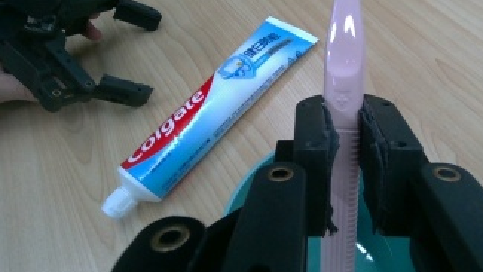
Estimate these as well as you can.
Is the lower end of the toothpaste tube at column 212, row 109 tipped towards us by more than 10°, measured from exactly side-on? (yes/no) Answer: Yes
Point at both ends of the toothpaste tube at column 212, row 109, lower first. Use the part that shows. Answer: column 109, row 215 and column 299, row 20
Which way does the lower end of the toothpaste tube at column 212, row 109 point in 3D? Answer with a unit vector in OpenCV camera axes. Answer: [-0.62, 0.73, -0.28]
